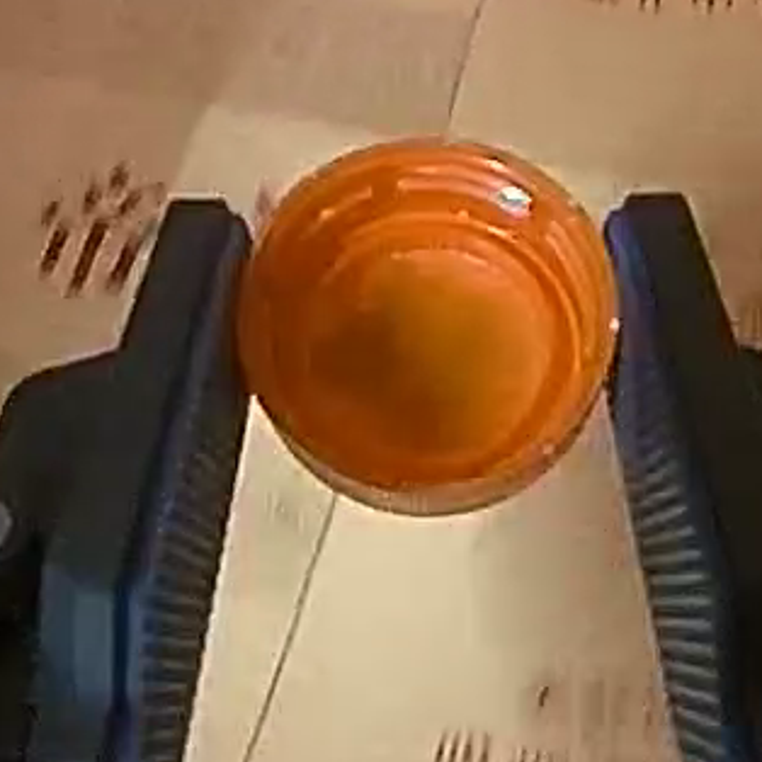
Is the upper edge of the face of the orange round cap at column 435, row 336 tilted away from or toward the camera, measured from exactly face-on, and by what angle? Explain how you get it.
Normal (right, down, forward): (-0.11, 0.04, -0.99)
Result: Toward by 1 degree

